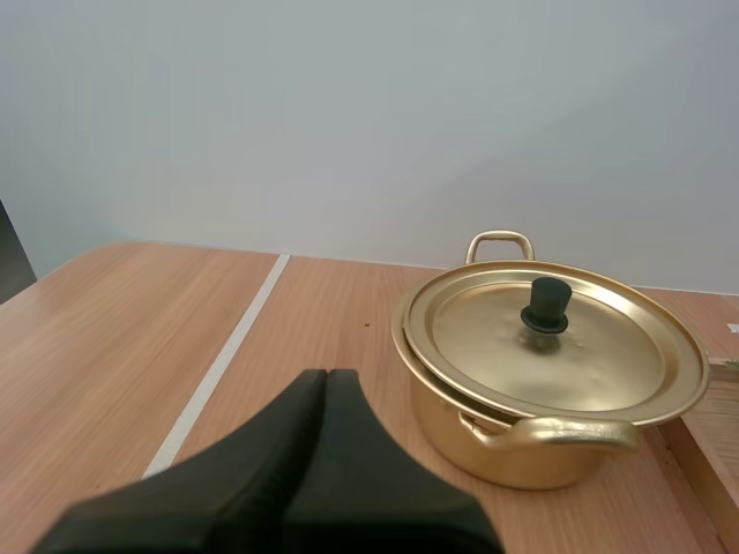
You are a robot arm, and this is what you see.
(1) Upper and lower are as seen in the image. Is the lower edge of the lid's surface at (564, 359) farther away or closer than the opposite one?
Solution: closer
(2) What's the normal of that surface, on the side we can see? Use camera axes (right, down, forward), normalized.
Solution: (0.01, -0.89, -0.46)
